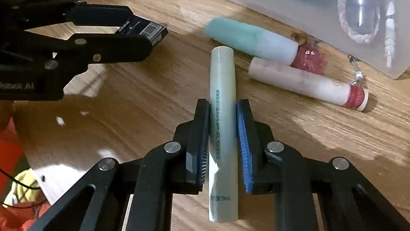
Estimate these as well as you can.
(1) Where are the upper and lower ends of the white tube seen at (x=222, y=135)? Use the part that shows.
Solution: (x=221, y=46) and (x=223, y=222)
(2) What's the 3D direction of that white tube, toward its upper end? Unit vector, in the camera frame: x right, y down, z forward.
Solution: (0.02, -0.97, 0.23)
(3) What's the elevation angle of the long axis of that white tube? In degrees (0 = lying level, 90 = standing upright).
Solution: 7°.
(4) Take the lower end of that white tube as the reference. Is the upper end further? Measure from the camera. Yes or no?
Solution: Yes.
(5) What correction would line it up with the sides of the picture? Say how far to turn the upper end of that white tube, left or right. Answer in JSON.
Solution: {"turn": "right", "degrees": 1}
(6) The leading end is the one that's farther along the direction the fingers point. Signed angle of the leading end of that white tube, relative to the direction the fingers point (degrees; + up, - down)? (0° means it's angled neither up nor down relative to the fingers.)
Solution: 45
